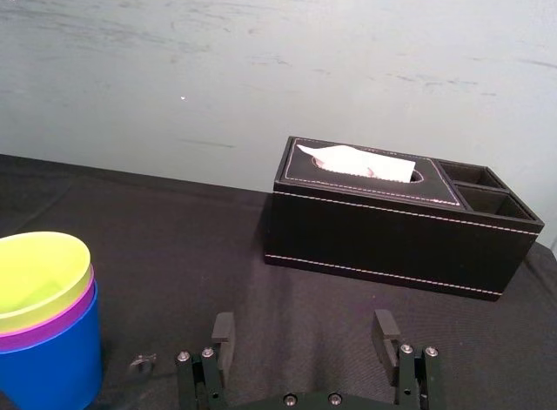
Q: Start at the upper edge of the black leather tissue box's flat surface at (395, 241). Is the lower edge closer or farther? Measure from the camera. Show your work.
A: Normal (right, down, forward): x=-0.14, y=0.51, z=-0.85
Result: farther
